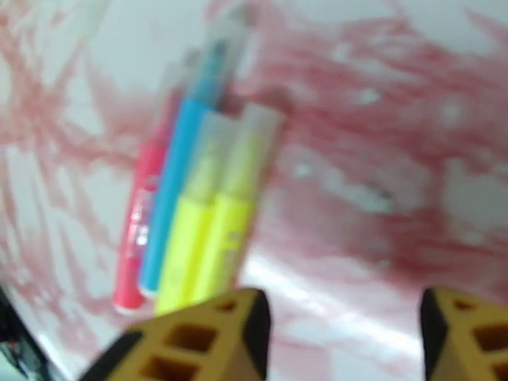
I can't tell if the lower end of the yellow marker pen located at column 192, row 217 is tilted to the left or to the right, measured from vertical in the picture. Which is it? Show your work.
Ends: lower column 168, row 317; upper column 223, row 115
Result: To the left
